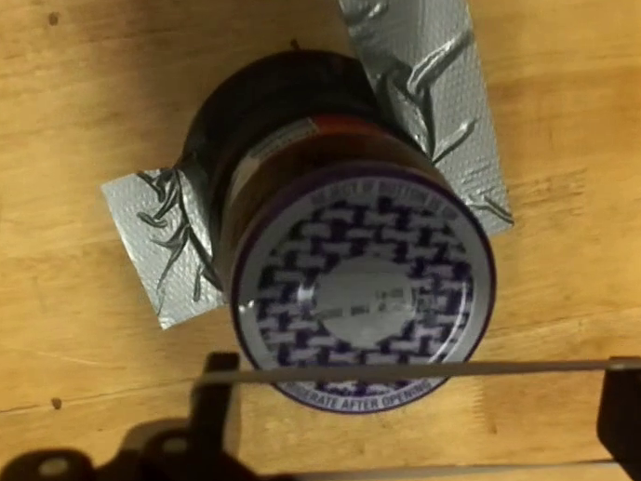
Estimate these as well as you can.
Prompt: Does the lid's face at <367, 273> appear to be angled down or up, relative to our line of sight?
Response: down

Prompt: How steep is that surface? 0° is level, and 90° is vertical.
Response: 2°

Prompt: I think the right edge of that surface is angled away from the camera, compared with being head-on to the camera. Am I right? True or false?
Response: true

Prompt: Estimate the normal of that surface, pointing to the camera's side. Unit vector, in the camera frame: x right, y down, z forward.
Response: [0.12, 0.30, -0.94]

